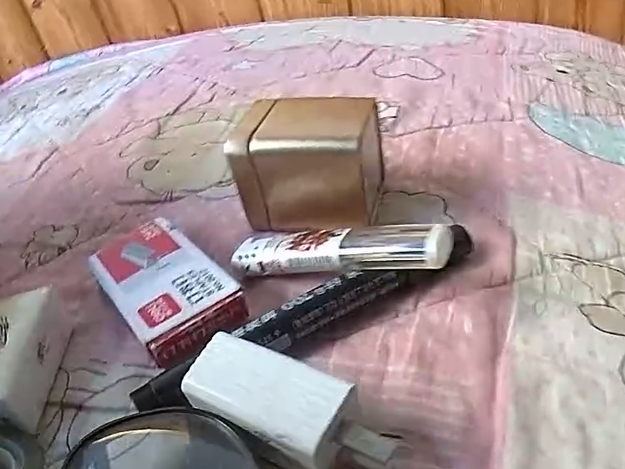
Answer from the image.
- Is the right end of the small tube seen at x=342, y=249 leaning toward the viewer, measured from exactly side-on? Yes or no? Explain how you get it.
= Ends: right x=454, y=245; left x=231, y=260
Axis, left to right (right, down, forward): [0.90, -0.10, -0.43]
Result: Yes
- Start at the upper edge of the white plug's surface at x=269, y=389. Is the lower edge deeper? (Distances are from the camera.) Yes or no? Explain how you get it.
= Normal (right, down, forward): [-0.16, -0.73, -0.67]
Result: No
